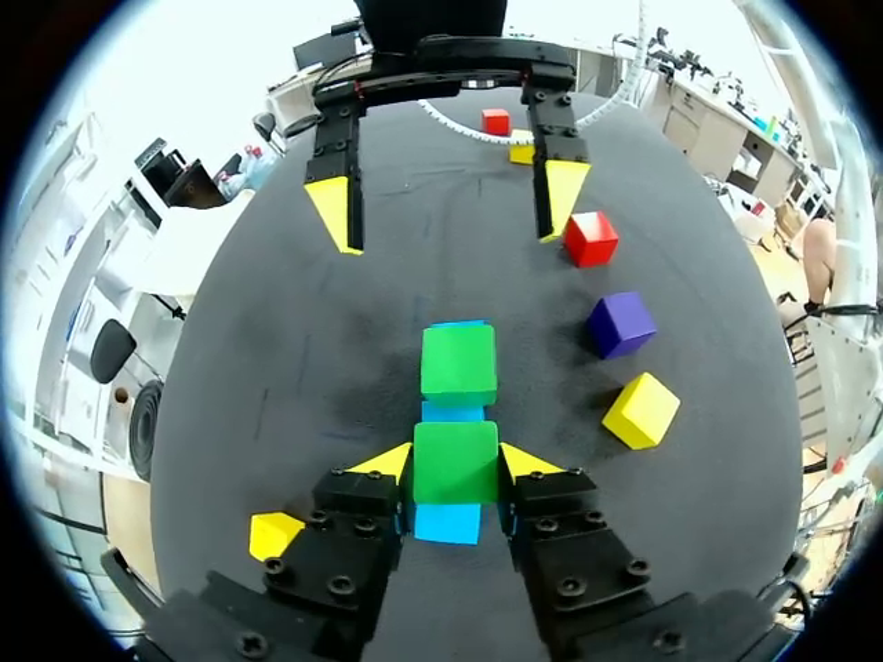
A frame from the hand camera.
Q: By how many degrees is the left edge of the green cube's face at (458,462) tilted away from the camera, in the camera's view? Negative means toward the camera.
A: 4
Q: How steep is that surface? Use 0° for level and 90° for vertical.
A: 2 deg
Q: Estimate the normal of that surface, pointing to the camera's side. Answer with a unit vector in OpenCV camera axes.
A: [-0.13, -0.47, -0.87]
